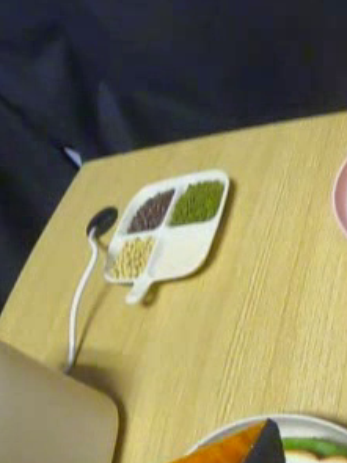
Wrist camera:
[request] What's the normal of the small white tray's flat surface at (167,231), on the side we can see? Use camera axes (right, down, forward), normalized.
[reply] [-0.54, -0.62, -0.58]
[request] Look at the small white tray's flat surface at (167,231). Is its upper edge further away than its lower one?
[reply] Yes
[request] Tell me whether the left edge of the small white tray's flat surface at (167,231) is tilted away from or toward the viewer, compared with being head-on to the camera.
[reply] Away
